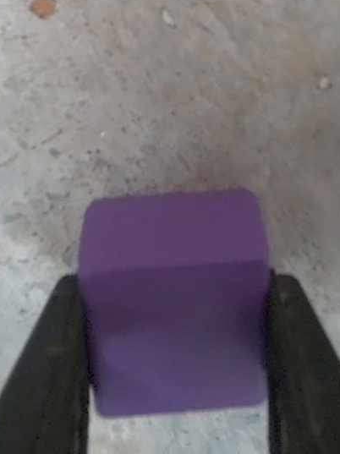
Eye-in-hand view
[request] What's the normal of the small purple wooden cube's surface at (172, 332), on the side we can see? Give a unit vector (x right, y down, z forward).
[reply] (0.04, 0.62, -0.79)
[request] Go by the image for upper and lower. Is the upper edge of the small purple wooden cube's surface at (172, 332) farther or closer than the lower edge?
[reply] closer
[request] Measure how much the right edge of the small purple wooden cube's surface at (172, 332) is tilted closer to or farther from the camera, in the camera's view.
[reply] 3° farther from the camera
